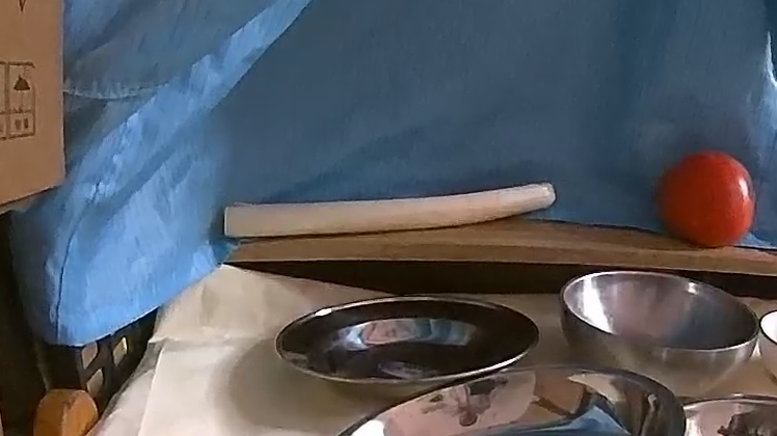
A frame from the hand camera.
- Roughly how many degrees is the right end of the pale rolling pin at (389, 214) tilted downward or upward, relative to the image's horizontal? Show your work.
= Ends: right (555, 204); left (223, 231)
Result: 5° up
